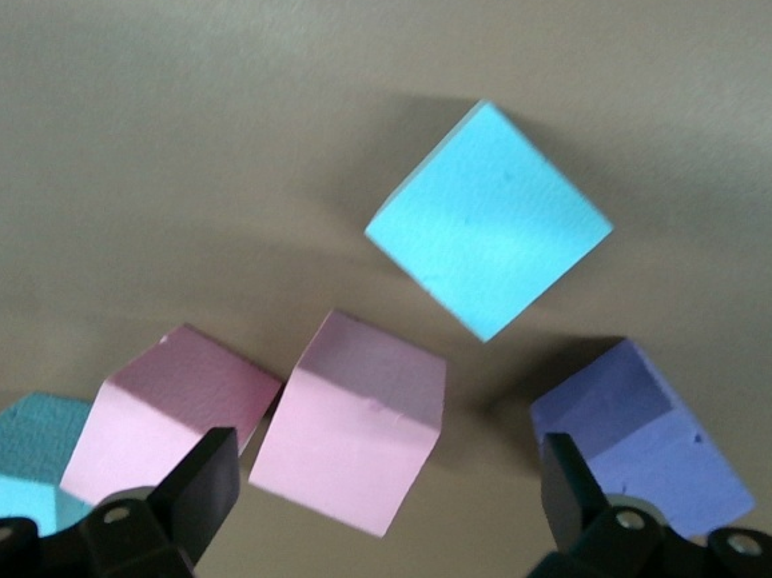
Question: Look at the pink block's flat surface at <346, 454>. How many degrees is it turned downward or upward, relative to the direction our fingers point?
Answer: Down by 11 degrees

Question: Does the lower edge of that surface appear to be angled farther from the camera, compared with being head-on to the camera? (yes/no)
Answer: Yes

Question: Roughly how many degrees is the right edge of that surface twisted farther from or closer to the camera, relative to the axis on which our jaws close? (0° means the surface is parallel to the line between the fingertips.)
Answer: Closer by 4 degrees

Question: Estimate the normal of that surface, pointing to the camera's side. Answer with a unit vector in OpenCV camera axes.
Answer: [-0.13, 0.33, -0.94]

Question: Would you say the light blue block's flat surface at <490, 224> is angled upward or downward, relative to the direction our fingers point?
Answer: Down

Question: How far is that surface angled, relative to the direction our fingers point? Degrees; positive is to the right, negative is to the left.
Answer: -4

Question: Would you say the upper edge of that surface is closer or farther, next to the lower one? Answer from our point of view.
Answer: Closer

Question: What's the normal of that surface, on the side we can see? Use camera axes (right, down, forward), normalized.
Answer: [-0.14, 0.34, -0.93]

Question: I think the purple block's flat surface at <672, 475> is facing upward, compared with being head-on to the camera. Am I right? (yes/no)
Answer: No

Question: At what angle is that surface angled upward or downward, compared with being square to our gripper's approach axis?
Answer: Down by 12 degrees

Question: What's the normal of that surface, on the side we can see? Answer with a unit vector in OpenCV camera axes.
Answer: [-0.16, 0.34, -0.92]

